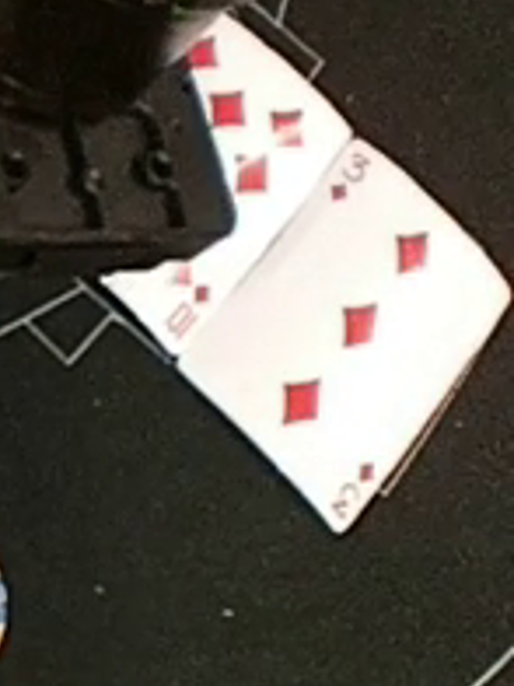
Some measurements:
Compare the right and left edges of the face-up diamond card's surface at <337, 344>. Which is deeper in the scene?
Right.
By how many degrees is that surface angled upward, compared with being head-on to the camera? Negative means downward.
14
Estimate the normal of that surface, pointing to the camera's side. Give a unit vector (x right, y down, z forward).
[0.28, -0.22, -0.93]
